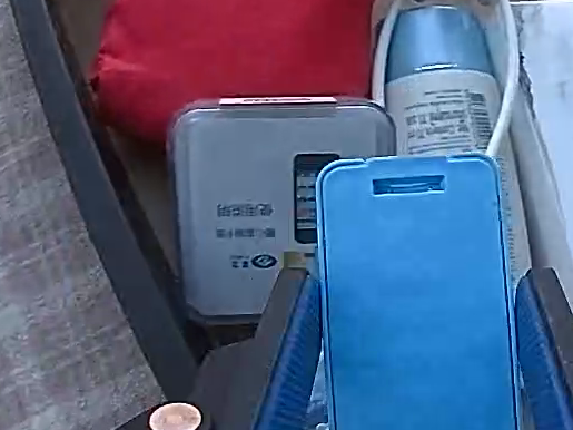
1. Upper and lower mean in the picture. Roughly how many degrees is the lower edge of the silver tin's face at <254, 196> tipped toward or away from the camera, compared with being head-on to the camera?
Away by 12°
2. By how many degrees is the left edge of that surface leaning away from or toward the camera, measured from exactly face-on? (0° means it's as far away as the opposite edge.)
0°
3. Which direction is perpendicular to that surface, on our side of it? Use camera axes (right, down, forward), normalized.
x=0.05, y=0.23, z=-0.97
